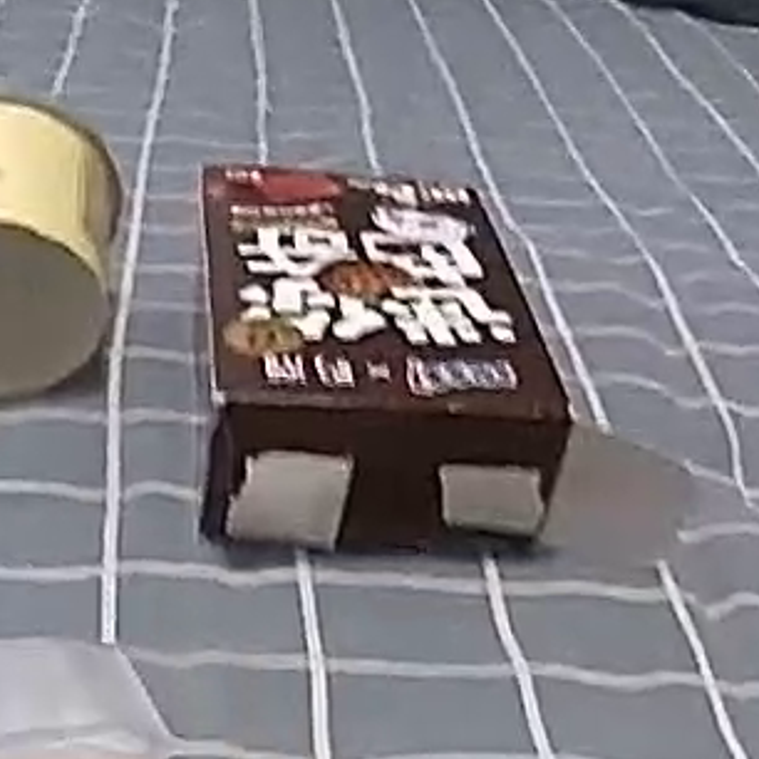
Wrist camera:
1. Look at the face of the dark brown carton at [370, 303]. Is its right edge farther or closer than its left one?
farther
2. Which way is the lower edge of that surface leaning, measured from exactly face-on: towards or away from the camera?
towards
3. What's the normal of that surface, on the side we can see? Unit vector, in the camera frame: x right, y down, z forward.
[0.11, -0.86, -0.51]
